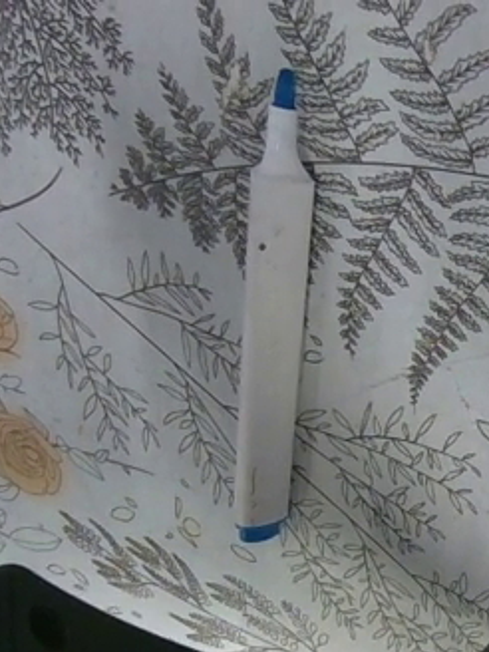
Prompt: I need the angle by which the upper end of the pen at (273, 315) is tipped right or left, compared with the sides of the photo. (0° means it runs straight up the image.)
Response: 4° right

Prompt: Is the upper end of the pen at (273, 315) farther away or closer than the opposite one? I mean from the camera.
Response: closer

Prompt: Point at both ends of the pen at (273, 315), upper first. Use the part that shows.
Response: (289, 70) and (259, 542)

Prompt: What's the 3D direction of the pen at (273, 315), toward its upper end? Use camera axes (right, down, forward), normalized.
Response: x=0.06, y=-0.90, z=-0.43

